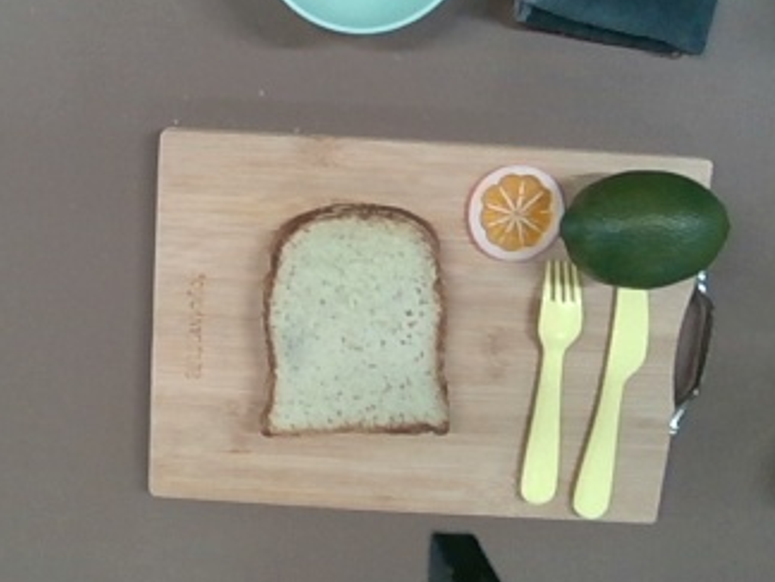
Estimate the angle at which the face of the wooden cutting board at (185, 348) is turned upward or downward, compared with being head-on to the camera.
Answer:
20 deg downward
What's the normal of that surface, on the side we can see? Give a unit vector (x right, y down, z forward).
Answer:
[0.13, 0.28, -0.95]
